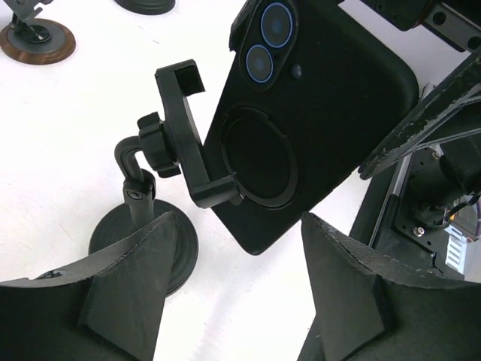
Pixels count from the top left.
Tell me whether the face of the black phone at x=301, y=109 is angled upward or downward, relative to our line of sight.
down
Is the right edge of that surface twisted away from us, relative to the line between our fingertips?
no
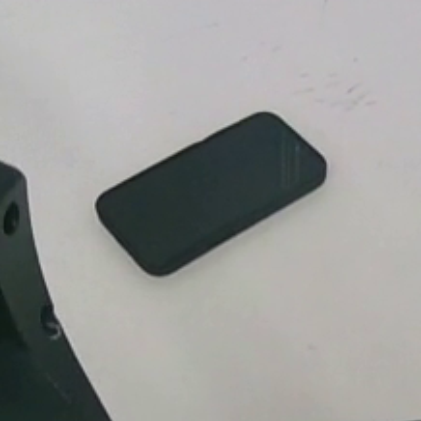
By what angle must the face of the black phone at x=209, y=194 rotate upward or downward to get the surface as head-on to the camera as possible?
turn it down by 43°
